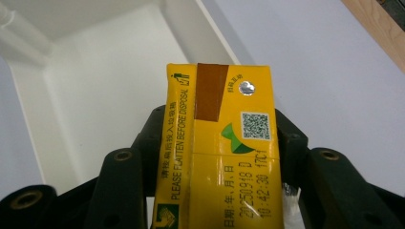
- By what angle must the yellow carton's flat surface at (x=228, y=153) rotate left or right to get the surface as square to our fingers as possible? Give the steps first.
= Normal (right, down, forward): (0.01, -0.36, -0.93)
Fingers: (-0.01, -0.31, 0.95)
Result: 0°.
